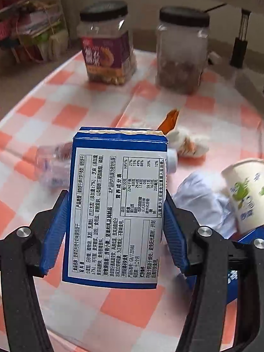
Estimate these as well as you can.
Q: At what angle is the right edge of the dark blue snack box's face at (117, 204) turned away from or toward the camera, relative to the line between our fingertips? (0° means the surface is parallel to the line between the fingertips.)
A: 4° toward
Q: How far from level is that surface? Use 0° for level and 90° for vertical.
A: 25°
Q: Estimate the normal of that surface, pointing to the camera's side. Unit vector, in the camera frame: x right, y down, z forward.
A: x=0.01, y=-0.09, z=-1.00
